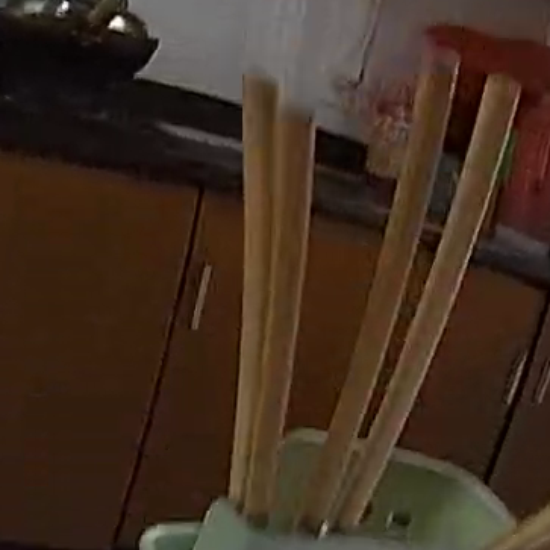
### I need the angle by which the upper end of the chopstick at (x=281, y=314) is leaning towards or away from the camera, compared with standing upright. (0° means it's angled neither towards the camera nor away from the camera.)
Towards by 27°

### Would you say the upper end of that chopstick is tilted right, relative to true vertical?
No

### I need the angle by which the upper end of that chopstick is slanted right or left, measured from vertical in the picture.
Right by 5°

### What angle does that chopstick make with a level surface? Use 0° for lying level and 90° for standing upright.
62°

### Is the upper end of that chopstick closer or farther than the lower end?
Closer

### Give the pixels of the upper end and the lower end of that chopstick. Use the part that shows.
(x=290, y=106) and (x=254, y=523)

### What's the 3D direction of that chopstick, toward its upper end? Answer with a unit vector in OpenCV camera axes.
(0.09, -0.81, -0.57)

